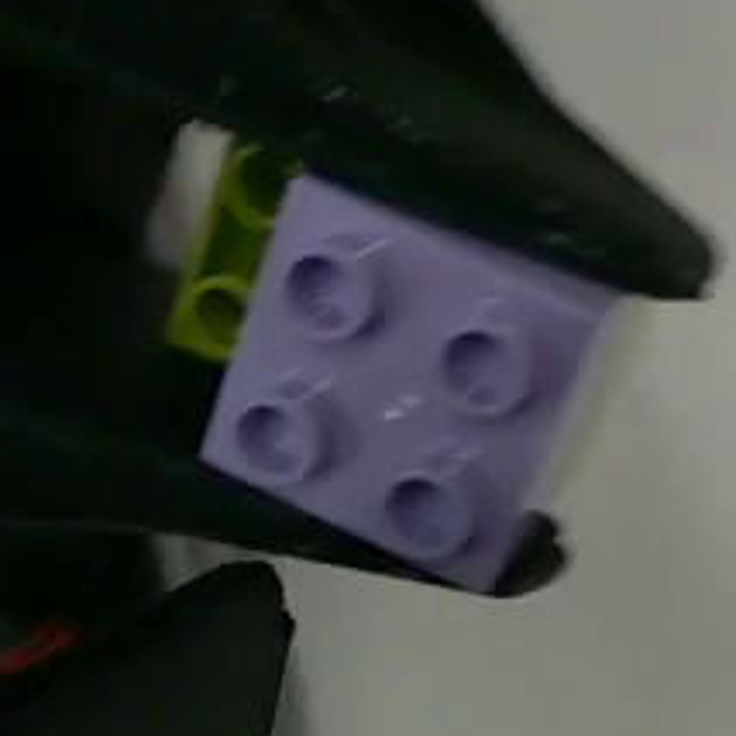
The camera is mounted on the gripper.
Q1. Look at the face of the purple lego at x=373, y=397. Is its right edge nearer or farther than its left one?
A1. nearer

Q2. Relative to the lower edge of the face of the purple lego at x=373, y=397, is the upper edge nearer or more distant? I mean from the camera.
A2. nearer

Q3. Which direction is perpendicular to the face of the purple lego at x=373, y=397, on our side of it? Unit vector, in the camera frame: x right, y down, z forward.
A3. x=-0.34, y=0.29, z=-0.90

